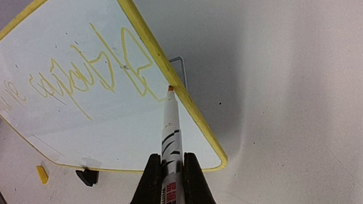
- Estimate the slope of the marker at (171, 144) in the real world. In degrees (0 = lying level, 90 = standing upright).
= 26°.
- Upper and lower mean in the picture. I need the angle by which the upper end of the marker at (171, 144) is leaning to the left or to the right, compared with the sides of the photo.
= 1° to the left.
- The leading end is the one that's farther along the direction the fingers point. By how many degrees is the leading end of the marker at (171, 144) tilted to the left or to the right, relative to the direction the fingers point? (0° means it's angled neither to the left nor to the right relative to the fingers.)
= 1° to the left.
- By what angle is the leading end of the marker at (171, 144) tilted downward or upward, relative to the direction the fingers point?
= 3° downward.
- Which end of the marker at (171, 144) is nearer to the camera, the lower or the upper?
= The lower end.
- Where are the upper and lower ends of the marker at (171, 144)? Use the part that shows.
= (170, 85) and (173, 203)
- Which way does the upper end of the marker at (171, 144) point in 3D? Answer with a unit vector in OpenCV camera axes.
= x=-0.05, y=-0.60, z=0.80
